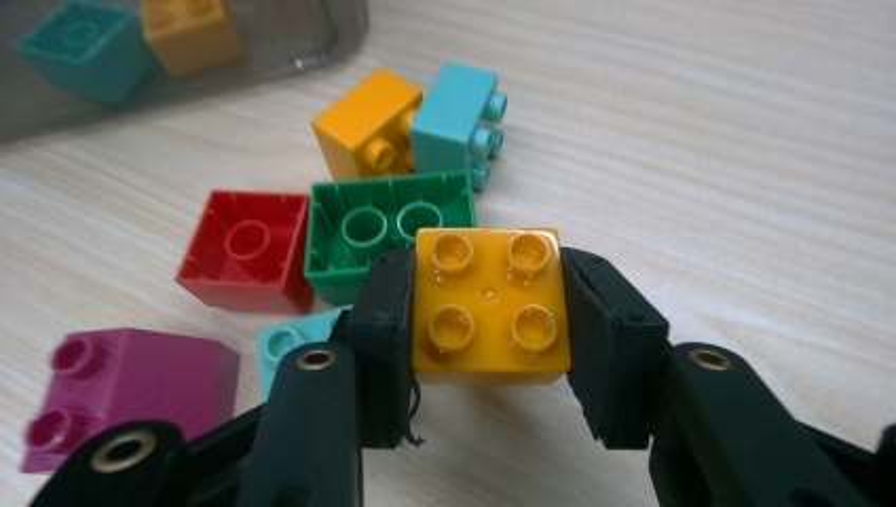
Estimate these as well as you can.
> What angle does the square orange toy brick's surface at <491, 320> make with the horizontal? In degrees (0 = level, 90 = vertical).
2°.
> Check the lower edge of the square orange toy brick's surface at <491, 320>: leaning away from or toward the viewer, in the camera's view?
Toward.
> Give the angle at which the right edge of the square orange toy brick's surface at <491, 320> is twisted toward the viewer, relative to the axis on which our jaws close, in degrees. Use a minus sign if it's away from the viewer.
1
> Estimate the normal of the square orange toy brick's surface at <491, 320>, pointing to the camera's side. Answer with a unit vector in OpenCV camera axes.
(0.00, -0.47, -0.88)
